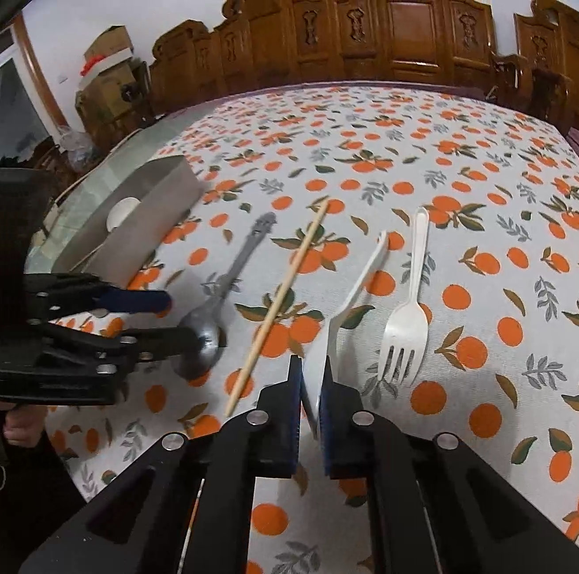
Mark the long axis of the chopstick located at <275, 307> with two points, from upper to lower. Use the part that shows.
<328, 198> and <226, 416>
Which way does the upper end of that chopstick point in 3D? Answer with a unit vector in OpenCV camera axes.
[0.38, -0.81, 0.45]
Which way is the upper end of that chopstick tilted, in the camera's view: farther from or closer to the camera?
Farther
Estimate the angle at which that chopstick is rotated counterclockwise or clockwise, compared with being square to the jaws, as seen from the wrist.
CW by 27°
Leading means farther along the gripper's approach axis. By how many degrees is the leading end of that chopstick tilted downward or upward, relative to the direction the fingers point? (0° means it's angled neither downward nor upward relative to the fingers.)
Up by 47°
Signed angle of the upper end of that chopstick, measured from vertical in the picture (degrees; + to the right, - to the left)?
25
